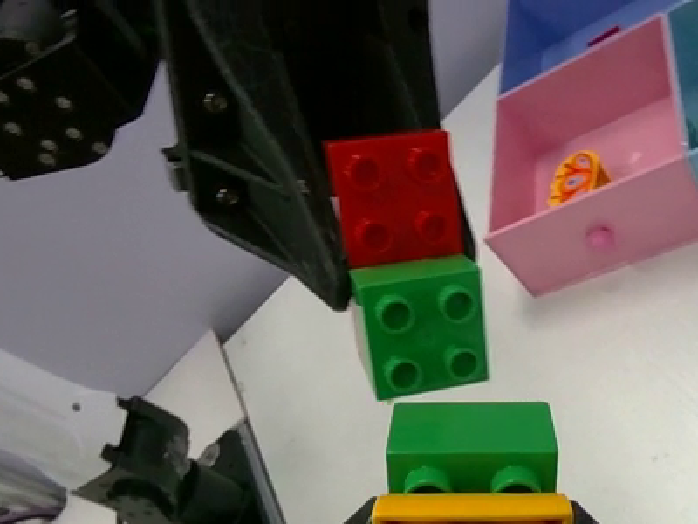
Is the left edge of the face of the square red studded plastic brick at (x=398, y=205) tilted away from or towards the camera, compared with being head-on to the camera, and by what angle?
Towards by 8 deg
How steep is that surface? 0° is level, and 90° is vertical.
68 deg
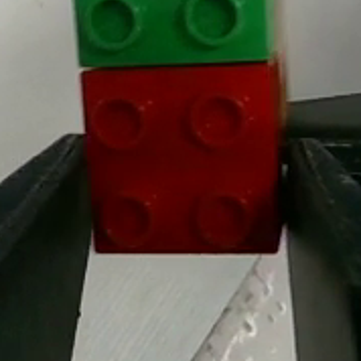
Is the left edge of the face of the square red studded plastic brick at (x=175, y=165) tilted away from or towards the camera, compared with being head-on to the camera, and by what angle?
Away by 5 deg
